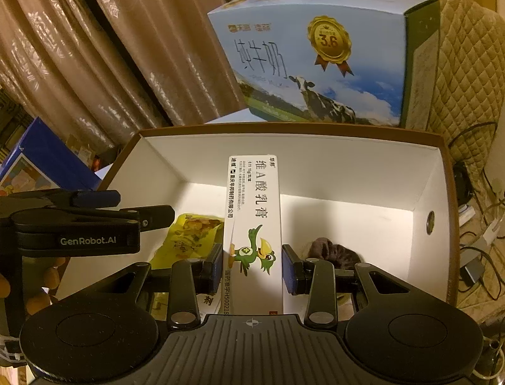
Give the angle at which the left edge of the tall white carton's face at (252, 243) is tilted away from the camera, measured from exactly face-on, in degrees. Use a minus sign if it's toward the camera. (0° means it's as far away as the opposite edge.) 2
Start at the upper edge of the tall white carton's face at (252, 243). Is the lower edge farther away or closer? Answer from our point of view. closer
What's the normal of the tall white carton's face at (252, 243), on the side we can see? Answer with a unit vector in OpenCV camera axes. (-0.04, -0.51, -0.86)
